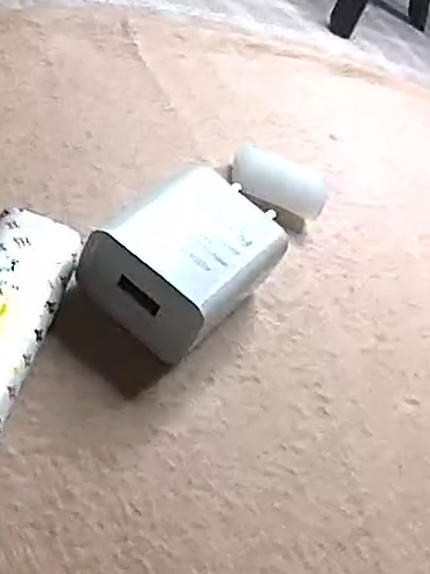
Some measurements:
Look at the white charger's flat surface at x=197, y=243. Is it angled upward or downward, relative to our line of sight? upward
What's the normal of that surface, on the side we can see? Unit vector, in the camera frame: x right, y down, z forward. x=0.42, y=-0.61, z=-0.67
